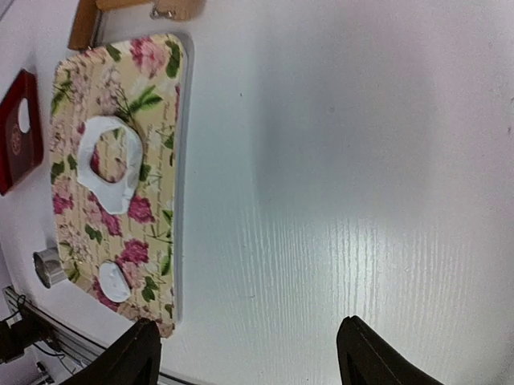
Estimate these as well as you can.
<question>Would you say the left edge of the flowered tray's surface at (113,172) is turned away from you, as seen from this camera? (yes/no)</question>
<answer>yes</answer>
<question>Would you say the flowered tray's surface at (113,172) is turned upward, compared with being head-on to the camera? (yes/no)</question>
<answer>no</answer>
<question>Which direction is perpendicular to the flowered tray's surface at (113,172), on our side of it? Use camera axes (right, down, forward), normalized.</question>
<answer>x=-0.37, y=0.18, z=-0.91</answer>
